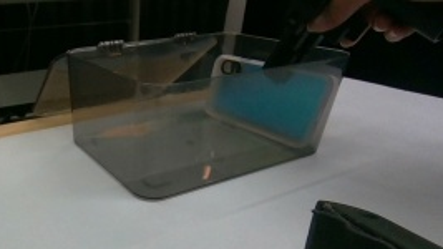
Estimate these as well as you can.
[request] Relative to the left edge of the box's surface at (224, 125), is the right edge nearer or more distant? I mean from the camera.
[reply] More distant.
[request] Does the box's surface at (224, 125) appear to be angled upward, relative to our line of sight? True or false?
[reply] False.
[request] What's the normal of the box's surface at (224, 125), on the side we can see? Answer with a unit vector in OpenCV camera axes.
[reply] x=0.67, y=0.35, z=-0.66
